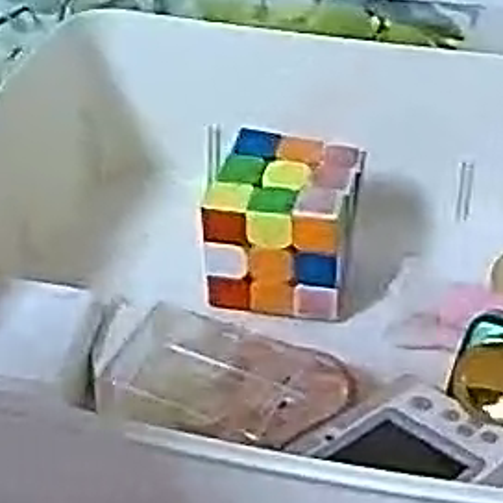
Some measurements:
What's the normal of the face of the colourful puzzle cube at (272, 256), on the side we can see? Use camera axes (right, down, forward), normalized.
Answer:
[-0.23, 0.62, -0.75]
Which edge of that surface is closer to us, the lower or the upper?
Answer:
Upper.
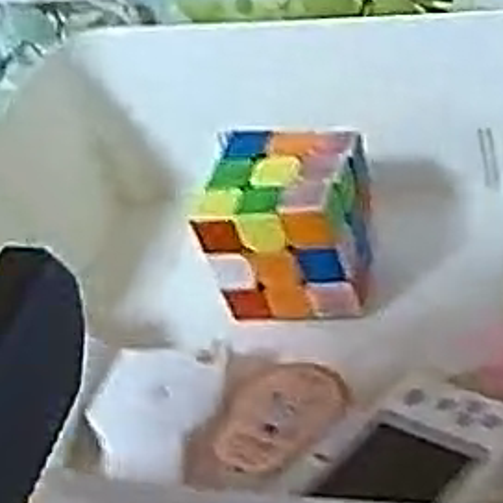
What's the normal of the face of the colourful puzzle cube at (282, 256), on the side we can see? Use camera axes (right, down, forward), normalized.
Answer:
[-0.24, 0.66, -0.72]
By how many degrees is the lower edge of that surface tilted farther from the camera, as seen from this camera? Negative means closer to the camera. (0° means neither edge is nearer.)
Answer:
42
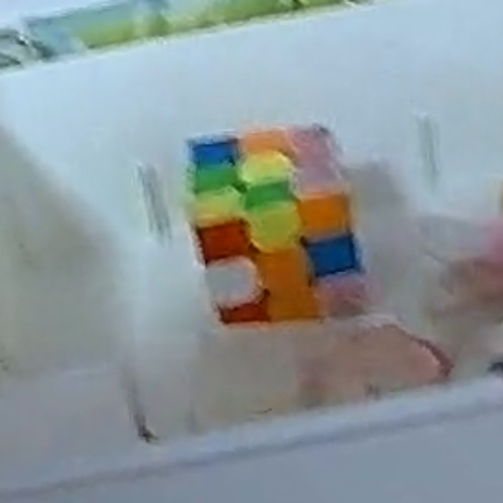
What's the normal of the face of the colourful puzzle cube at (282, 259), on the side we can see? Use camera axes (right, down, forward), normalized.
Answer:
[0.12, 0.52, -0.85]
